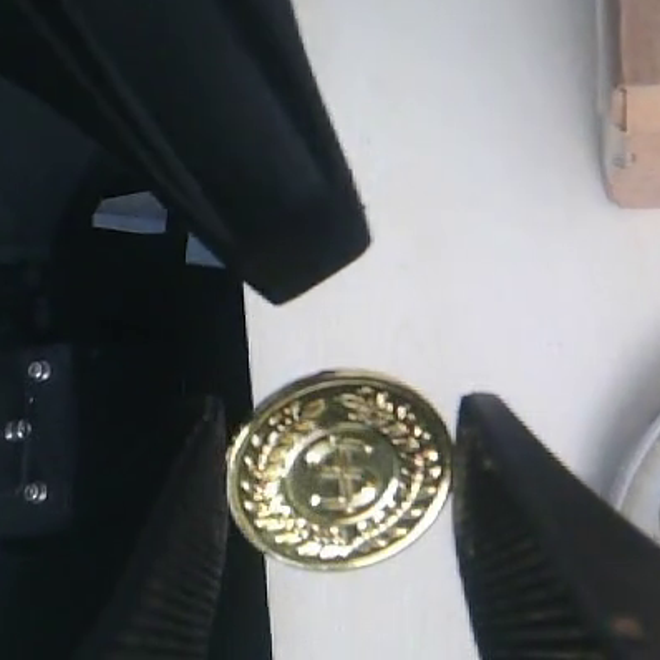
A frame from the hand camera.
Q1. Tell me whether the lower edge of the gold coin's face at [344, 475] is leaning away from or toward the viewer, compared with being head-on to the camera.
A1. Away from the viewer.

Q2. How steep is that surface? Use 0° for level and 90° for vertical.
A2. 29 deg.

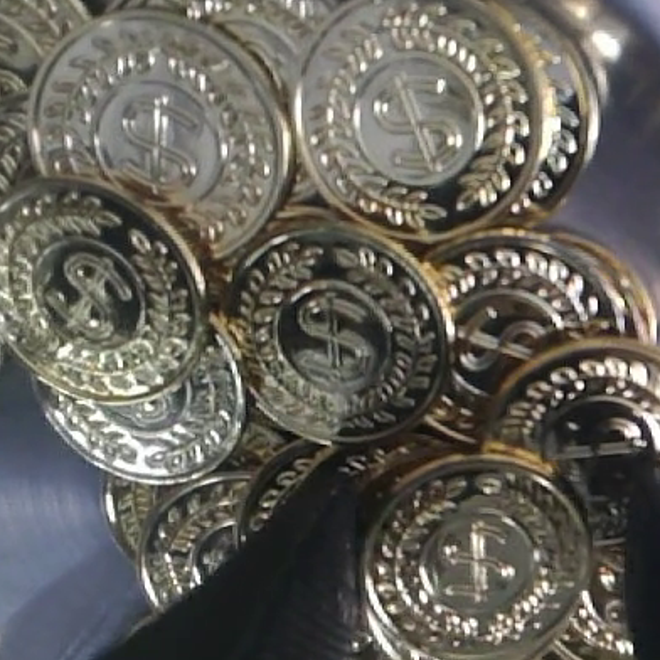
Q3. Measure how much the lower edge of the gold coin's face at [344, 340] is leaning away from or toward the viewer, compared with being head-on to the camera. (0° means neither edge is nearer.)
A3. 19 deg away from the viewer.

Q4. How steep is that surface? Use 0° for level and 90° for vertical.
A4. 11 deg.

